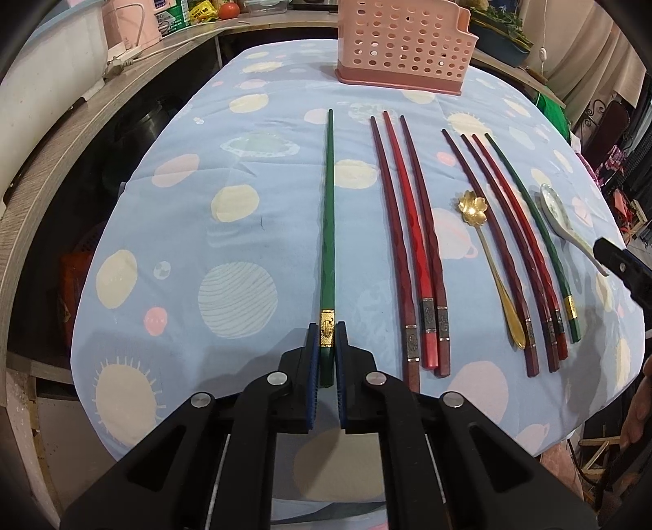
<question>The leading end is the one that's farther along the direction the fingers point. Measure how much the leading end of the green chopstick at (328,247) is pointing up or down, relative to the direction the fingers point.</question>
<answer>up by 48°</answer>
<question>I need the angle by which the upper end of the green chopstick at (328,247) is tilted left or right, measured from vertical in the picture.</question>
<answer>right by 1°</answer>
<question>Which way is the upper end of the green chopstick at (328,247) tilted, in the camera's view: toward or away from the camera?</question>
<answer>away</answer>
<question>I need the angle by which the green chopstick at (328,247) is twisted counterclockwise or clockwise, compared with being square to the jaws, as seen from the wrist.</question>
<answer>clockwise by 1°</answer>
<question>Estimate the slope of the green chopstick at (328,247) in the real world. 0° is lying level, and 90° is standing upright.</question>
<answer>1°</answer>
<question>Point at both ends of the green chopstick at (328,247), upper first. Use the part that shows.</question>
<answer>(330,109) and (325,387)</answer>
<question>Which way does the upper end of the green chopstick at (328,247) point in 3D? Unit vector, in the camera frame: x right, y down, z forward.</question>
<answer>[0.02, -0.89, 0.45]</answer>
